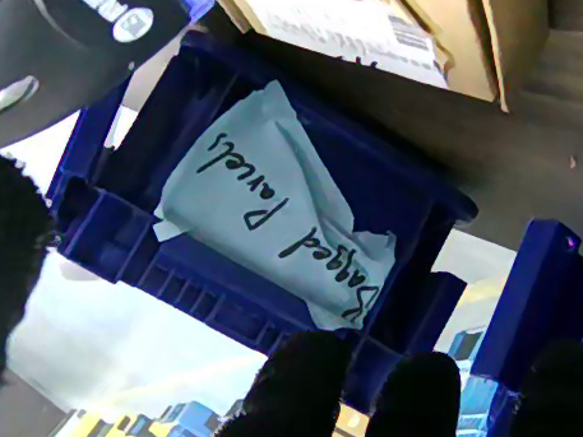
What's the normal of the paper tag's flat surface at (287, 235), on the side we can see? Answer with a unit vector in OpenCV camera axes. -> [0.12, -0.06, -0.99]
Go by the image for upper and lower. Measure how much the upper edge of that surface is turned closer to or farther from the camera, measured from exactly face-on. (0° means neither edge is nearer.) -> farther by 2°
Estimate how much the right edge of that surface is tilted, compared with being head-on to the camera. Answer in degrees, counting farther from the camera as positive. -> 6
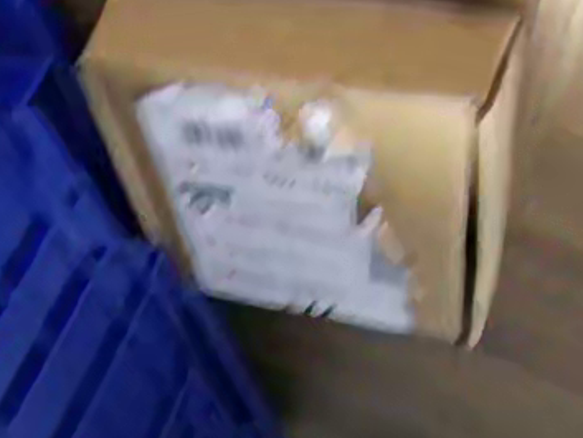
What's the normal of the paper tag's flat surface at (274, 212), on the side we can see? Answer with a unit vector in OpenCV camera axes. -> [-0.33, 0.74, -0.58]
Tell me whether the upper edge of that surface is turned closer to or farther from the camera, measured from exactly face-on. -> closer
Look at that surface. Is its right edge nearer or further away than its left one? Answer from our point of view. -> nearer
